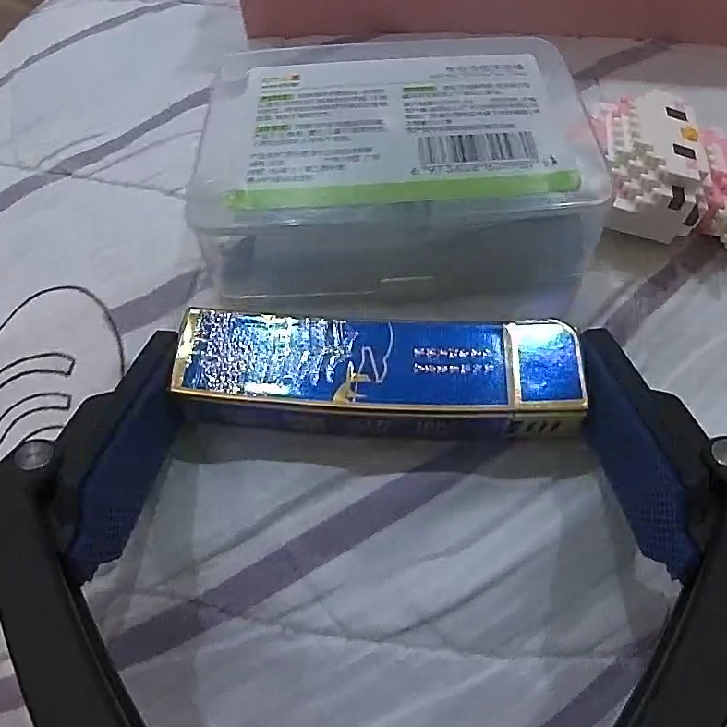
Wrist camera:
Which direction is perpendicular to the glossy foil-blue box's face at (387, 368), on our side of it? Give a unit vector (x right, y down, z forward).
x=-0.04, y=-0.42, z=-0.91
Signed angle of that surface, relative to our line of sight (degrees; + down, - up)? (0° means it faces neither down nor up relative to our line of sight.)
-24
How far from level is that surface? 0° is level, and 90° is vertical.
2 deg
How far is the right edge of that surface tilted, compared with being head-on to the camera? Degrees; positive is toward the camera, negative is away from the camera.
0
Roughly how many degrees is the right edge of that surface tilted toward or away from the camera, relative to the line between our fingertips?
Toward by 2 deg
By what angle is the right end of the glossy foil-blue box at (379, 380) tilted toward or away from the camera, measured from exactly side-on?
Toward by 3 deg
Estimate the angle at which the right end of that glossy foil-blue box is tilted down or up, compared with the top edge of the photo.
Down by 2 deg
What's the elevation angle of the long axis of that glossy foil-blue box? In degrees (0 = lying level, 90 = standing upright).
1 deg
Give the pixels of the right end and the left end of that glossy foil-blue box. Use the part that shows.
(586, 379) and (173, 363)
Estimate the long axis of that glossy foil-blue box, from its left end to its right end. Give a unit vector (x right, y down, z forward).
x=1.00, y=0.04, z=-0.07
